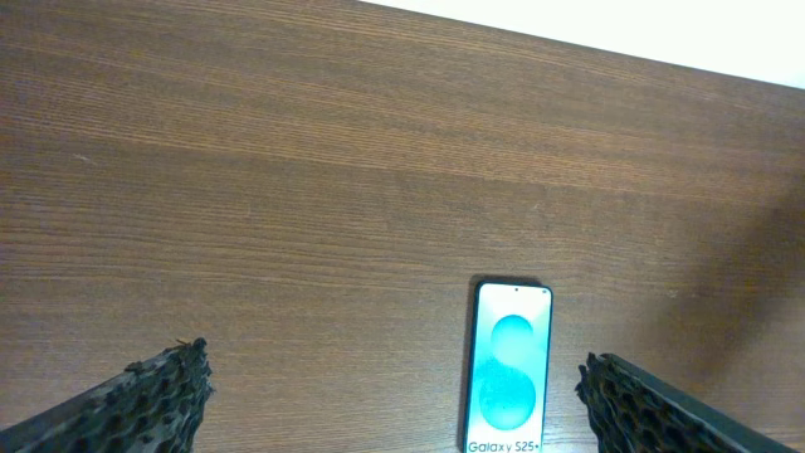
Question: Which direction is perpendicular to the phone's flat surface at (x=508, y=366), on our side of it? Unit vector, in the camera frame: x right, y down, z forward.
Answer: (0.21, -0.06, -0.98)

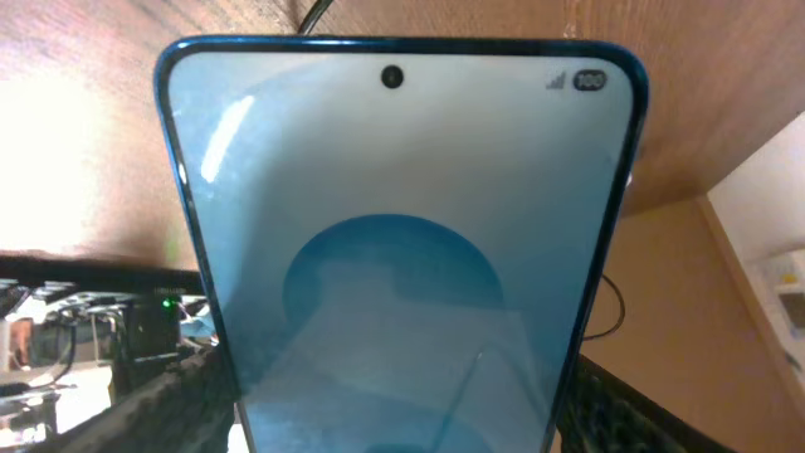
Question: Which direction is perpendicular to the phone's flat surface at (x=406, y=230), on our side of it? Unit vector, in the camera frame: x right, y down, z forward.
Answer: (-0.05, 0.46, -0.89)

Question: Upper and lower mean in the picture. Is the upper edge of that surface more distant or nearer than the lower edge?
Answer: Nearer

